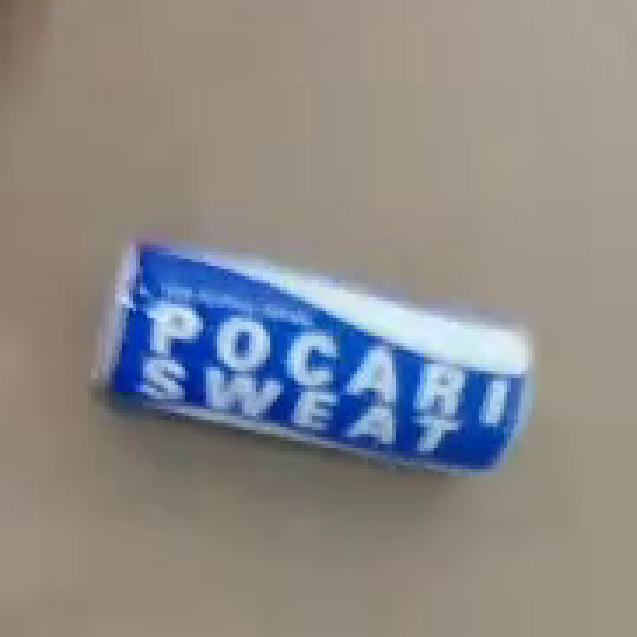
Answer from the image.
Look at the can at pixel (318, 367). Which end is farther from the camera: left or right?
the right end
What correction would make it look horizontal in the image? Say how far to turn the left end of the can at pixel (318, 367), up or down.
turn it 13 degrees down
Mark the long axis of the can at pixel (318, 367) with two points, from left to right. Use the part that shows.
(107, 321) and (527, 418)
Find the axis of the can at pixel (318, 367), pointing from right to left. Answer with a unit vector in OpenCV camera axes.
[-0.95, -0.23, -0.20]
